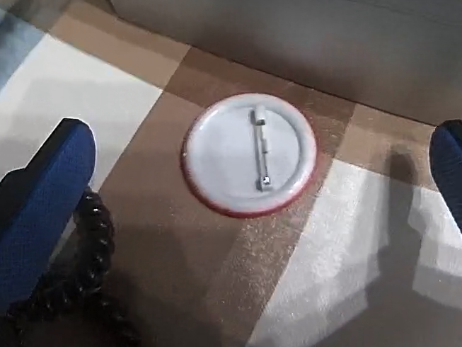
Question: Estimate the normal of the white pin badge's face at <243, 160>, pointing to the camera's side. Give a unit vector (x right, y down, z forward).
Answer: (-0.12, -0.33, -0.94)

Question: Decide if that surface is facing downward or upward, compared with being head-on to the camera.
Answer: Up

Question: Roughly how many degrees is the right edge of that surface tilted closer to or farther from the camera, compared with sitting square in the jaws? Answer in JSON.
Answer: {"direction": "closer", "degrees": 3}

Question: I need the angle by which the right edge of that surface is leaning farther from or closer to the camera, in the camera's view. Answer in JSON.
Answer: {"direction": "closer", "degrees": 6}

